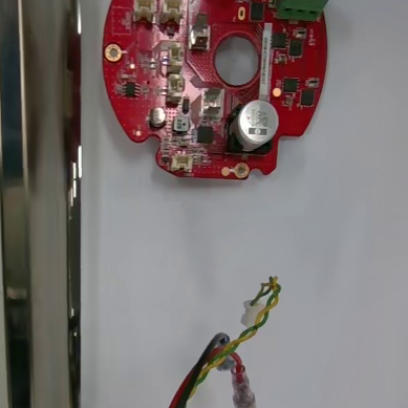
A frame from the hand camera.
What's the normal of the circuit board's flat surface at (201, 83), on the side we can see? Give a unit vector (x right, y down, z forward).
(0.19, -0.07, -0.98)

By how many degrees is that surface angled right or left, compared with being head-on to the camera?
Right by 11 degrees.

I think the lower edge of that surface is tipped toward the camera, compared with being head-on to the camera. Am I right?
Yes.

